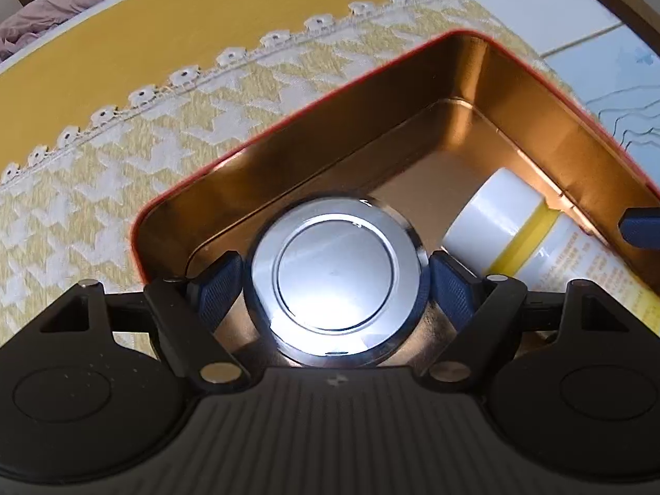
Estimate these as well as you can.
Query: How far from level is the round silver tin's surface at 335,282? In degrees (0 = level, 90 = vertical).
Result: 8°
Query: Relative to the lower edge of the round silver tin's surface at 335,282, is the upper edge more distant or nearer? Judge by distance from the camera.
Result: more distant
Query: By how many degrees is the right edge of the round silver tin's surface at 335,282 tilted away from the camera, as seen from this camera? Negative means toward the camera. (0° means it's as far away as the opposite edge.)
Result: -3
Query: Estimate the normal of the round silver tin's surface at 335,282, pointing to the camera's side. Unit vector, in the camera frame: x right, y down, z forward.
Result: x=-0.07, y=-0.44, z=-0.89
